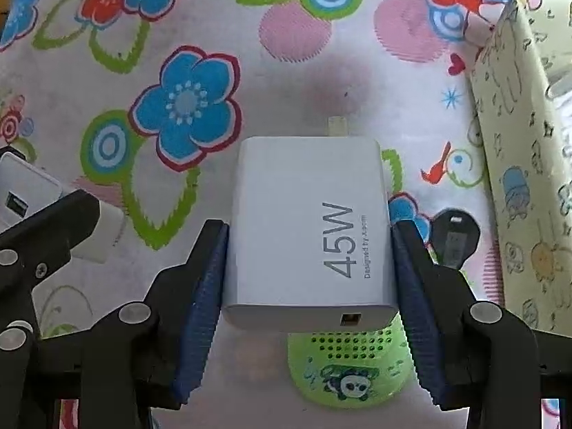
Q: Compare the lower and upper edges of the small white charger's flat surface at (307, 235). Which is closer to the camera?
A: Lower
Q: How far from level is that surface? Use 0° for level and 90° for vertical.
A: 13°
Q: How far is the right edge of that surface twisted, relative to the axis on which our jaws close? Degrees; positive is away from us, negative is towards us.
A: 0
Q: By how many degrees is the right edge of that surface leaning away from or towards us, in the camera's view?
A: 0°
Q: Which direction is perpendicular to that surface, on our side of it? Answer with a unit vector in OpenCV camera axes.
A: (-0.04, -0.38, -0.93)
